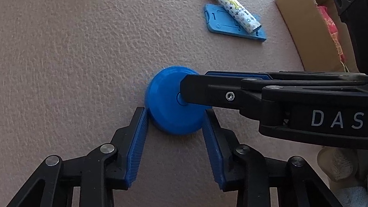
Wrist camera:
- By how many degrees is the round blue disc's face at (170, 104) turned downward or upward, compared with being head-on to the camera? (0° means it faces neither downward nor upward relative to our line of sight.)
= 13 deg up
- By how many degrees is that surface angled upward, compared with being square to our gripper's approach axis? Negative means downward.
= 41
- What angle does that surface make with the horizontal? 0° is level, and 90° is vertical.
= 1 deg
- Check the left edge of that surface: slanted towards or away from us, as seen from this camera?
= towards
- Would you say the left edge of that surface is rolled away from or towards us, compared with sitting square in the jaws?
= towards
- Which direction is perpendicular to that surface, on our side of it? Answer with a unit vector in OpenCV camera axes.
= x=0.37, y=-0.21, z=-0.90
